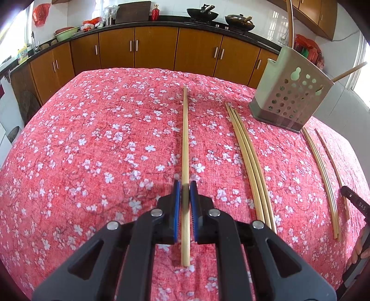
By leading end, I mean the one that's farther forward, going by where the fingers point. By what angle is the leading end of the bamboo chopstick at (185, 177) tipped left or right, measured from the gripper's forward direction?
0°
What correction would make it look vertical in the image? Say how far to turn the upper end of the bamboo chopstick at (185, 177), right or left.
0°
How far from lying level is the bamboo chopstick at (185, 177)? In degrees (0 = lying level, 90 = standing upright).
2°
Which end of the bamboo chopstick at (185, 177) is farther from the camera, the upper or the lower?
upper
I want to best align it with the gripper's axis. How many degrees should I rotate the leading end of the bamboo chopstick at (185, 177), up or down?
turn it down by 35°
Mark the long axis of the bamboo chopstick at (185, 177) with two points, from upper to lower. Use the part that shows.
(185, 86) and (185, 266)
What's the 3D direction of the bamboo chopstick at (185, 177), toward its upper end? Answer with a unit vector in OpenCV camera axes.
(0.00, -0.76, 0.65)
